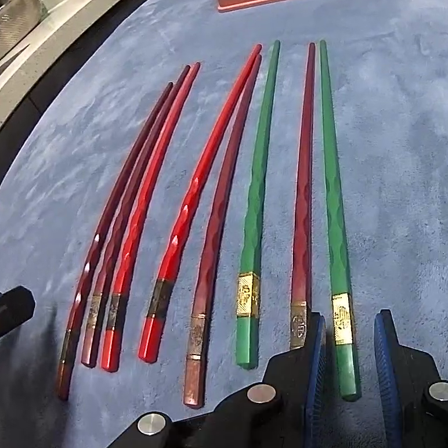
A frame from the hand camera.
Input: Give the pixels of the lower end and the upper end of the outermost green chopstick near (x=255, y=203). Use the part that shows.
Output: (x=247, y=368) and (x=277, y=40)
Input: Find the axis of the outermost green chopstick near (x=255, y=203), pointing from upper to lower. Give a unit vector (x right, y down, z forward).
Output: x=-0.11, y=0.83, z=-0.54
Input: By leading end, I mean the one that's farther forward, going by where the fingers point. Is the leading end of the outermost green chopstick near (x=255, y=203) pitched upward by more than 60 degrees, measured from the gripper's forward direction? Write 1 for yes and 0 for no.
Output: 0
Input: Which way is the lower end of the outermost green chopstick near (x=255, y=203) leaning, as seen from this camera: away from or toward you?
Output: Toward.
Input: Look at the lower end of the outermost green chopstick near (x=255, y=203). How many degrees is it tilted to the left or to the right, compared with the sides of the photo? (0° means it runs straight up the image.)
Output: 5 degrees left.
